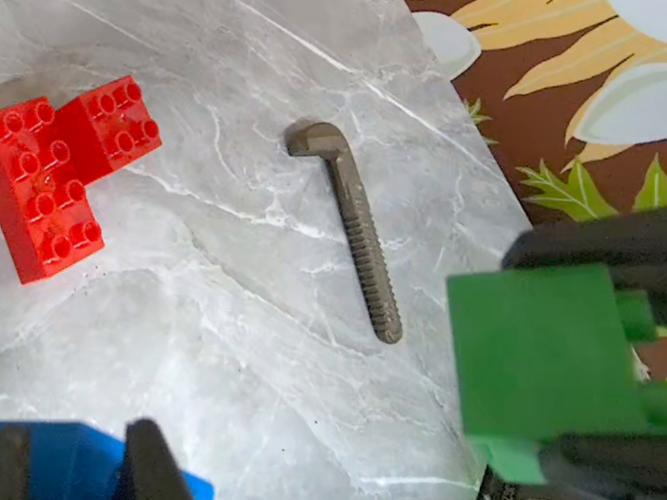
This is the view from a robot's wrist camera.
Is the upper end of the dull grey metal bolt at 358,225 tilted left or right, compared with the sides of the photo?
Left.

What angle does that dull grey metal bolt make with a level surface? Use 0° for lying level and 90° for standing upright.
2 deg.

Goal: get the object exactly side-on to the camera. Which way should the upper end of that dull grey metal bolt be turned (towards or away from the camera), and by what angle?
Turn it 2 deg away from the camera.

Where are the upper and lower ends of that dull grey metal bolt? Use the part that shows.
326,118 and 393,343

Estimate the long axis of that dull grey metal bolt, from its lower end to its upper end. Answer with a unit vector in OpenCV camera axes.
x=-0.25, y=-0.97, z=-0.06

